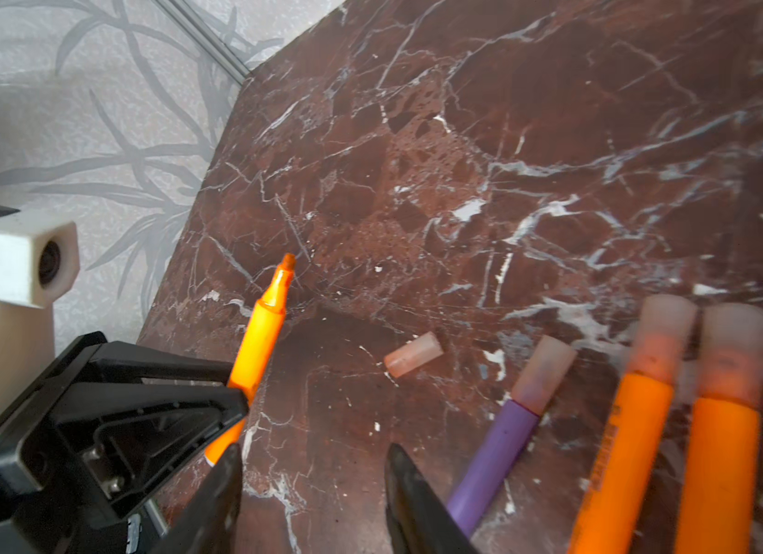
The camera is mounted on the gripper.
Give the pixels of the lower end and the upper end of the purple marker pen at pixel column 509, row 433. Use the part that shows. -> column 455, row 525 and column 562, row 342
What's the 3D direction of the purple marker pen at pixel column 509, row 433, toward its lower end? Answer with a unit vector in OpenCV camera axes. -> (-0.51, 0.86, -0.11)
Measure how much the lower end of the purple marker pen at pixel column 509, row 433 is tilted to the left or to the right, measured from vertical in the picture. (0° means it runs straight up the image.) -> 30 deg left
